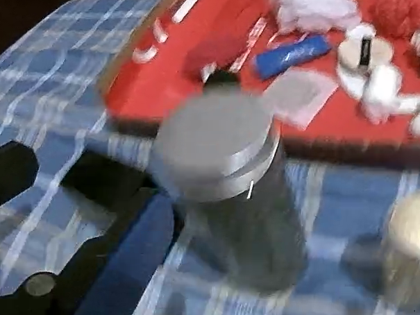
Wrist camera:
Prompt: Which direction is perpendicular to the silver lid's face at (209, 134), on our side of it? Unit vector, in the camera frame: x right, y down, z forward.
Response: [-0.29, -0.67, -0.68]

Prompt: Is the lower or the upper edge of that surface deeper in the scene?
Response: the upper edge

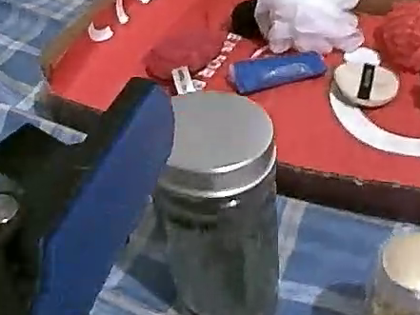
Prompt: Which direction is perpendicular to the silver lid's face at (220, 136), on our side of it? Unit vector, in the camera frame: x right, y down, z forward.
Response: [-0.05, -0.75, -0.66]

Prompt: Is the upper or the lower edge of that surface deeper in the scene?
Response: the upper edge

